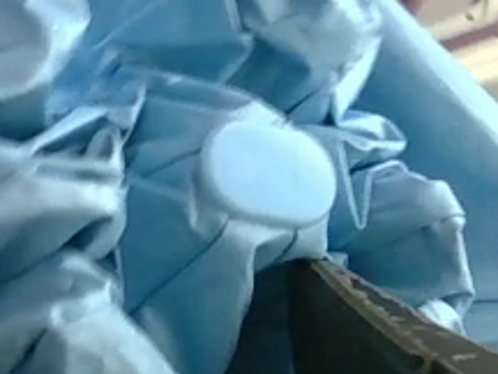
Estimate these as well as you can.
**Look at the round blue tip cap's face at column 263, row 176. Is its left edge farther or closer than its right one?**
Closer

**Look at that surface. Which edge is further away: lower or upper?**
Upper

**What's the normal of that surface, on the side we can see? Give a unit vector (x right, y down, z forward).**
x=0.46, y=-0.43, z=-0.77

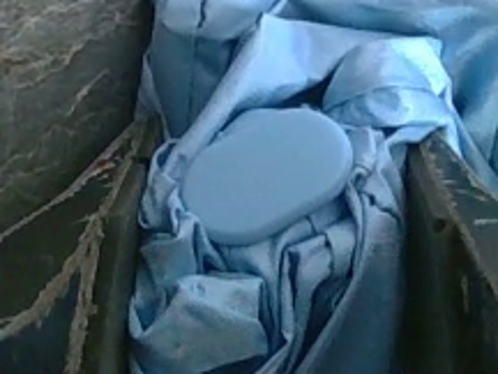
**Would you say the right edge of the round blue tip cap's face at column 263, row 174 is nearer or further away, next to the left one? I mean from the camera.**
Nearer

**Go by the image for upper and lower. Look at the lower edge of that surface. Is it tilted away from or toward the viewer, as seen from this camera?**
Toward

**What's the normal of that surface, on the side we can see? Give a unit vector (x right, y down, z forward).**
x=-0.17, y=-0.47, z=-0.86

